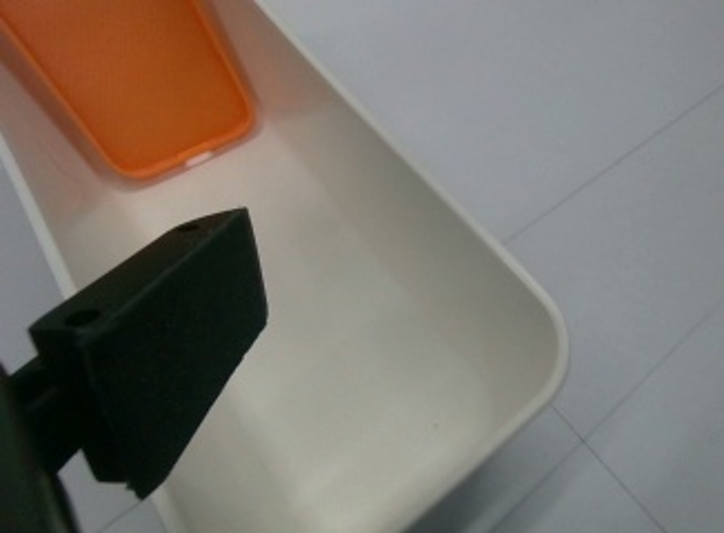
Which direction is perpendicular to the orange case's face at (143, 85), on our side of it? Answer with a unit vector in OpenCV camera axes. x=0.39, y=0.42, z=-0.82
